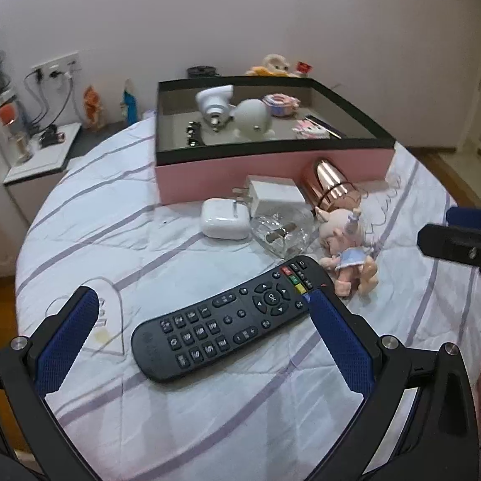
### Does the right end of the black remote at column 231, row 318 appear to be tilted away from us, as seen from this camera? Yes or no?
yes

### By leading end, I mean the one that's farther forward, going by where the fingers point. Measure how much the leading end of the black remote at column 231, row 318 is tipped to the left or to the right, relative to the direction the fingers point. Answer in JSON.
{"direction": "right", "degrees": 66}

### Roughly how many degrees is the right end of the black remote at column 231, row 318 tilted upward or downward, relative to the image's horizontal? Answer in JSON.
{"direction": "up", "degrees": 27}

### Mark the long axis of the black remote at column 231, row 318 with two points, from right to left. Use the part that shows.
column 322, row 265 and column 135, row 361

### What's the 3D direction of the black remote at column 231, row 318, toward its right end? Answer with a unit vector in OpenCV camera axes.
[0.83, -0.35, 0.44]

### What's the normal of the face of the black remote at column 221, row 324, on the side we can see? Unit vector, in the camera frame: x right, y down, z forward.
[0.09, -0.68, -0.73]

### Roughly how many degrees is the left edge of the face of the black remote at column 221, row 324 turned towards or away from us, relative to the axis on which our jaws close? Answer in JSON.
{"direction": "away", "degrees": 1}

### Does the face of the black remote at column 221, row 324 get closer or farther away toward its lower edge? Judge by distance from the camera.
closer

